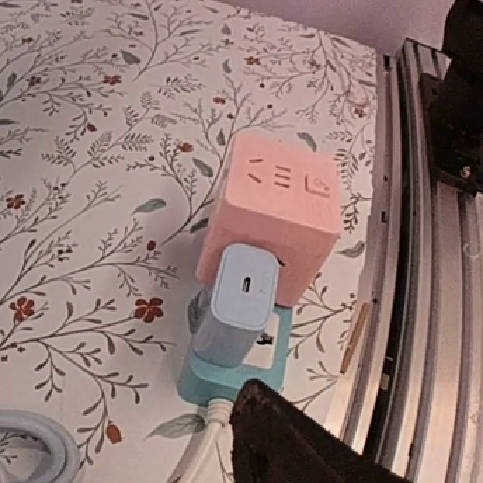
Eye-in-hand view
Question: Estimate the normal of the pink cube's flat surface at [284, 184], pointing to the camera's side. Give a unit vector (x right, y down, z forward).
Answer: [0.26, -0.64, -0.72]

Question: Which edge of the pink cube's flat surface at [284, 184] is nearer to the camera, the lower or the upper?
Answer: The lower edge

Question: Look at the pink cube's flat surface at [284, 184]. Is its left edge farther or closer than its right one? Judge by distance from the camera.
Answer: Closer

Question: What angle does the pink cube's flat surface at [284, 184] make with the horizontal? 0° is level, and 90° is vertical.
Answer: 2°

